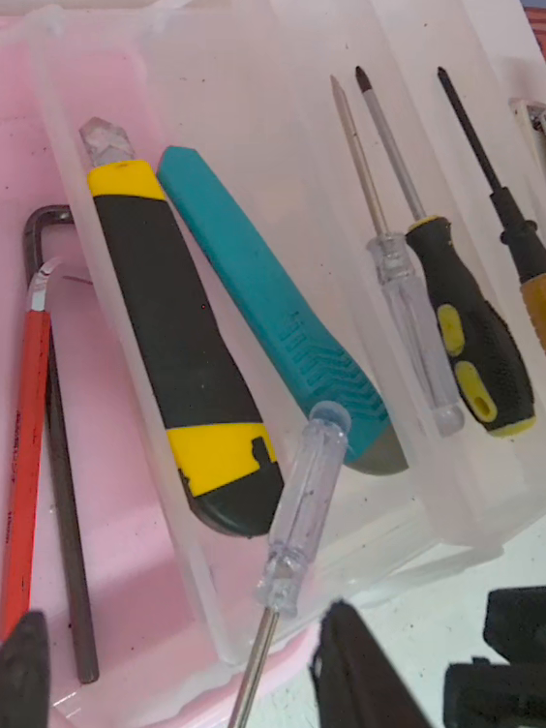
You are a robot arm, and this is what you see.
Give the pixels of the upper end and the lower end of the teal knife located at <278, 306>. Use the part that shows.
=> <161, 154> and <402, 470>
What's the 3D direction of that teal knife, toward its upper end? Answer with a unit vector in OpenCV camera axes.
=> x=-0.62, y=-0.78, z=-0.10
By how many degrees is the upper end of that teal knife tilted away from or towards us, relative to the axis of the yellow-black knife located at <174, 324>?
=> 11° towards us
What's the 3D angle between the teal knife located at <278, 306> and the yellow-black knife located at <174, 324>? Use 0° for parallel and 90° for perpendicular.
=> 18°
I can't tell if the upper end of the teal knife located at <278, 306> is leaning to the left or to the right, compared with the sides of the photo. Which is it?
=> to the left
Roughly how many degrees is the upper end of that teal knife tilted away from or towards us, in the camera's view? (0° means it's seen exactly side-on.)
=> 3° towards us
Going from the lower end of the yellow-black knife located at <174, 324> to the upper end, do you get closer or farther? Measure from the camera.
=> farther
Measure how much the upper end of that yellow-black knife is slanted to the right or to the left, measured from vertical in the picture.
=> 21° to the left
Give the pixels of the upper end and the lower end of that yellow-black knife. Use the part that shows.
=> <97, 118> and <255, 539>
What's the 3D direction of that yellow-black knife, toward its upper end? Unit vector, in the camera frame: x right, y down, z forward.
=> x=-0.39, y=-0.92, z=0.07
